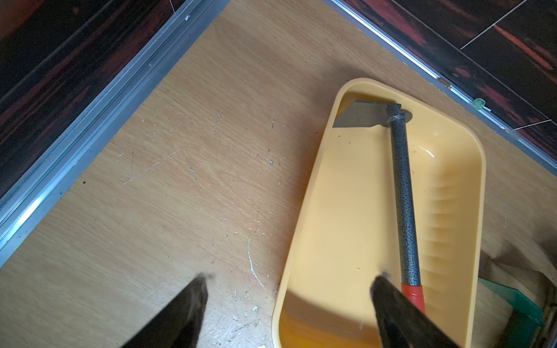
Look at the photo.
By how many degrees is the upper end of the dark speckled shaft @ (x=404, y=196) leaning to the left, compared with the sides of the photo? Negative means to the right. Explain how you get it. Ends: upper (x=397, y=115); lower (x=411, y=285)
Result: 5
